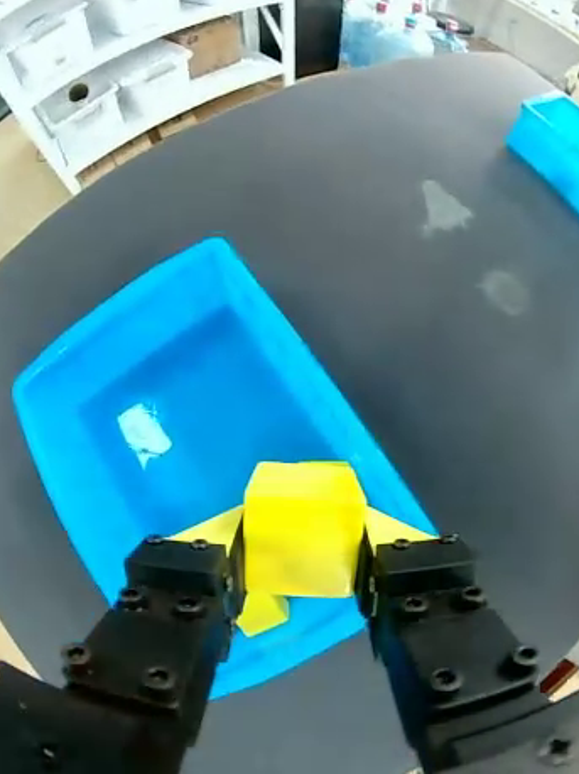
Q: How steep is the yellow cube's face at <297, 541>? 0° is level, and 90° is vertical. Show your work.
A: Normal (right, down, forward): (-0.09, 0.02, -1.00)
Up: (-0.01, -0.21, -0.98)
Result: 14 degrees
